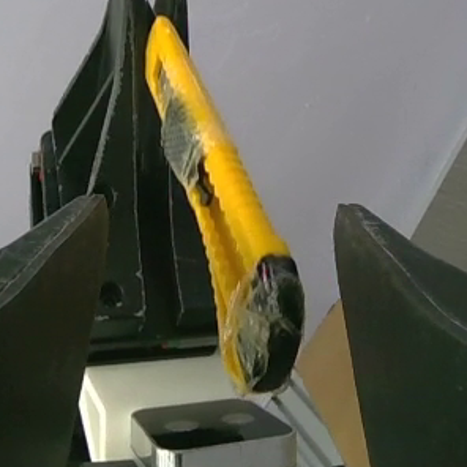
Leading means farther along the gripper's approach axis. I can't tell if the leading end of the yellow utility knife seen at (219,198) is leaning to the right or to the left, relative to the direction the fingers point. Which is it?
To the left

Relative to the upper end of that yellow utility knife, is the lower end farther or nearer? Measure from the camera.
Nearer

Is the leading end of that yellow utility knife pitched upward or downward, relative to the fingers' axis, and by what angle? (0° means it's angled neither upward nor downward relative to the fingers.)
Downward by 2°

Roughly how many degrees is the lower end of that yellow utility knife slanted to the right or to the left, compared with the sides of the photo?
To the right by 21°

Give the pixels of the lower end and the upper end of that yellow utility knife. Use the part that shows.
(291,386) and (150,19)

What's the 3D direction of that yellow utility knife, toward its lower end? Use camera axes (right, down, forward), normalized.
x=0.31, y=0.79, z=-0.53

